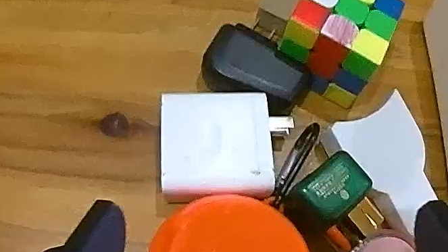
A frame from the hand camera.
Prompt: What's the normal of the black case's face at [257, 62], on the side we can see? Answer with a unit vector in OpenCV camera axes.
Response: x=0.08, y=-0.30, z=-0.95

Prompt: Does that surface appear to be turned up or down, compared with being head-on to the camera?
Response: up

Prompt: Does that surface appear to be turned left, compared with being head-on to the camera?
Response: no

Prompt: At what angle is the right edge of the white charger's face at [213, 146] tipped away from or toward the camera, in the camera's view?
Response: away by 4 deg

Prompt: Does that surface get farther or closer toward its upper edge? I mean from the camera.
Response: farther

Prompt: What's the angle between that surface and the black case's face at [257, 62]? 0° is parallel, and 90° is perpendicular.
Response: 5 deg

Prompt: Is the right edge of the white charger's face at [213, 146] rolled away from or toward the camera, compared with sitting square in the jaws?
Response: away

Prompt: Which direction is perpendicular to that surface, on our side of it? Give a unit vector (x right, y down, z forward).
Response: x=0.08, y=-0.37, z=-0.92

